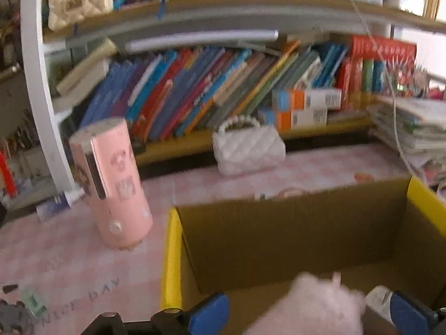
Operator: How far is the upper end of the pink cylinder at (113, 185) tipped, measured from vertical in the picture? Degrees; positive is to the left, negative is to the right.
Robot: 17
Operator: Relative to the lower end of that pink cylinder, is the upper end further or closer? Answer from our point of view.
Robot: Closer
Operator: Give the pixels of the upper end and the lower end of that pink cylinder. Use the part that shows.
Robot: (97, 121) and (134, 247)
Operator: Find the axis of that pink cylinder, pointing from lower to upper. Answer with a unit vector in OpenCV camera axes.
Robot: [-0.10, -0.90, -0.43]
